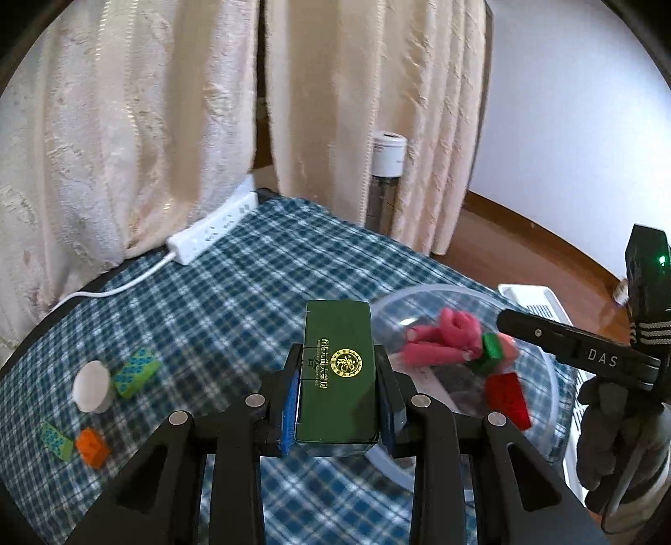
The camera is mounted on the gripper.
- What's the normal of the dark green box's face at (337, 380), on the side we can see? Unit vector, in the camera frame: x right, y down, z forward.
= [-0.03, -0.71, -0.71]
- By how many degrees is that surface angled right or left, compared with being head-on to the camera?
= left by 2 degrees
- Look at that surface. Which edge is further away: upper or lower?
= upper
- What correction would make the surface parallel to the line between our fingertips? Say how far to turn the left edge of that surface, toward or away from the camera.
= turn it toward the camera by 2 degrees
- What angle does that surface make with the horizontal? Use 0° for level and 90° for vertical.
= 4 degrees
